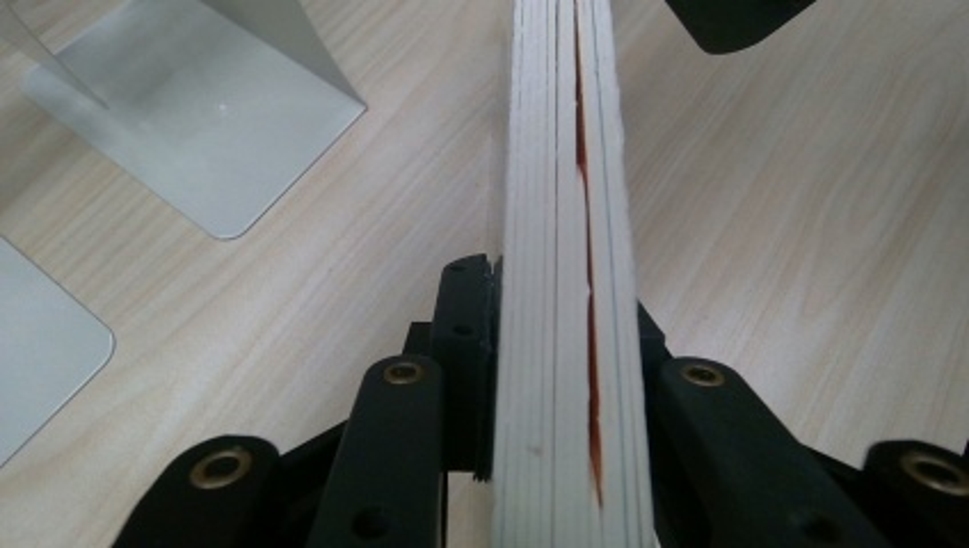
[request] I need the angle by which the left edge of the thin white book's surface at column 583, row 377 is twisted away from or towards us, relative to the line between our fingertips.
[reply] Towards us by 3 deg.
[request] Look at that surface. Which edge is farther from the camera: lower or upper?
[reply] The upper edge.
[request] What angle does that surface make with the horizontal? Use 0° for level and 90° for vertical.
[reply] 9 deg.
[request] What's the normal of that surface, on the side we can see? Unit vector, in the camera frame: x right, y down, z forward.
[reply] x=0.05, y=-0.49, z=-0.87
